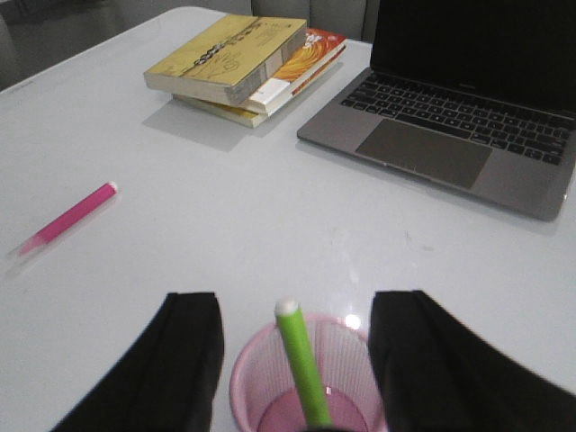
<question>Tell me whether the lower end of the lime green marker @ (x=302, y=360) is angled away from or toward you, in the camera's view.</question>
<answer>Away from me</answer>
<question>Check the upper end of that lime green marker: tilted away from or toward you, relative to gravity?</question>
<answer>Away from me</answer>
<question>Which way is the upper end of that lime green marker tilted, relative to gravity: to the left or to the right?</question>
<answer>To the left</answer>
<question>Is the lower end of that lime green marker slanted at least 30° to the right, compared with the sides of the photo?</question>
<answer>No</answer>
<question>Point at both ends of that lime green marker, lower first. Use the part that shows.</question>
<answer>(x=321, y=428) and (x=285, y=299)</answer>
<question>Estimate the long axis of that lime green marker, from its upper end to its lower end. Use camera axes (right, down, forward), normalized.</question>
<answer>[0.24, 0.93, 0.29]</answer>
